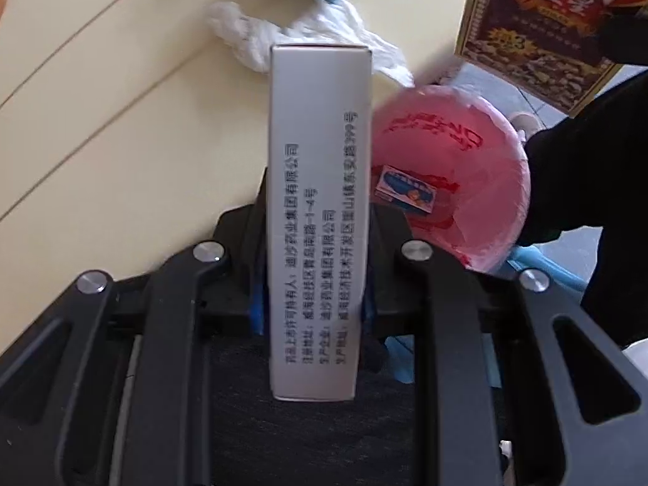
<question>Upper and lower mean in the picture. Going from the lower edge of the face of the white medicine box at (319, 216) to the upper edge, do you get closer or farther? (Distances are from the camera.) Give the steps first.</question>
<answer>Normal (right, down, forward): [0.02, 0.36, -0.93]
Result: closer</answer>
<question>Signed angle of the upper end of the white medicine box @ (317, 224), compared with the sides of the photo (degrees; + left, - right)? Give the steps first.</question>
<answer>Ends: upper (319, 43); lower (314, 402)
Result: -1</answer>
